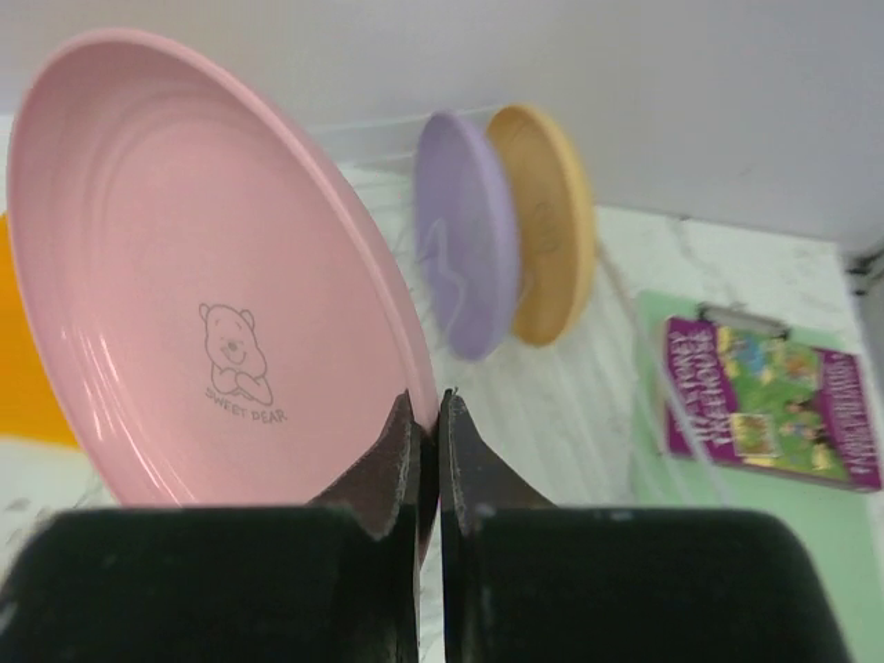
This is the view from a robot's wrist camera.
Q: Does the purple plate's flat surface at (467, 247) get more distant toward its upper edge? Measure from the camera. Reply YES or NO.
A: NO
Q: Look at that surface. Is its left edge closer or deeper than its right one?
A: deeper
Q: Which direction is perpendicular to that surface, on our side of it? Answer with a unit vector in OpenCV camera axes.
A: x=-0.94, y=0.20, z=-0.29
